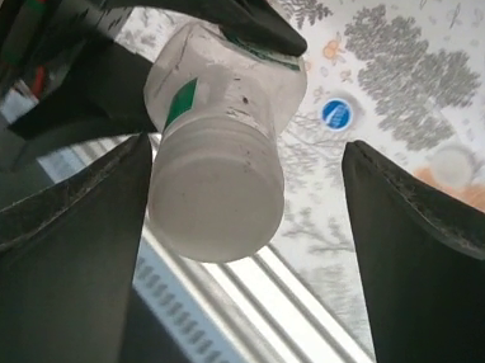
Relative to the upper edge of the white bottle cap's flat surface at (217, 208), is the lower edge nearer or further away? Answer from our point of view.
further away

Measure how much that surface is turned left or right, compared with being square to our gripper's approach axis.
right by 4 degrees

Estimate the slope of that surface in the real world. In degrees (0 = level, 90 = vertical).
32 degrees

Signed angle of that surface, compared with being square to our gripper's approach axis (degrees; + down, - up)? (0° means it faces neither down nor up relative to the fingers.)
-33

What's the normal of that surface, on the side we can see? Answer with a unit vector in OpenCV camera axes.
x=0.03, y=0.47, z=-0.88

